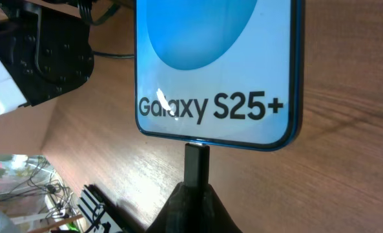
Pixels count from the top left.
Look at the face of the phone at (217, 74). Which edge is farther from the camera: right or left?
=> left
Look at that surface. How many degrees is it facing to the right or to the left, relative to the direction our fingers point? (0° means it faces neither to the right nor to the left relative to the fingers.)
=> left by 37°
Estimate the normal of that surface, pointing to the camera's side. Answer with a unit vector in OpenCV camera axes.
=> x=-0.59, y=0.01, z=-0.81
